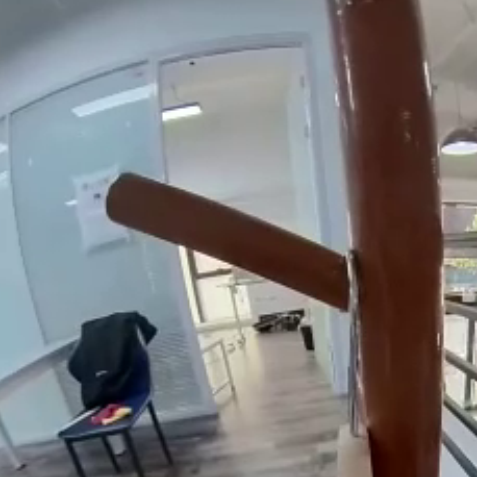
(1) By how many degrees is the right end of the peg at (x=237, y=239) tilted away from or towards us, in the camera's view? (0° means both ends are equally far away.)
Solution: 9° towards
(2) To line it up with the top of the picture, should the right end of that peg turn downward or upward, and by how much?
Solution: Turn it 21° up
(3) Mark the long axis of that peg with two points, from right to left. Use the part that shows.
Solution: (x=354, y=288) and (x=106, y=193)
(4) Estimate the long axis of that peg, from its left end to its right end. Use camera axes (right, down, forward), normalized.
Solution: [0.93, 0.35, -0.13]
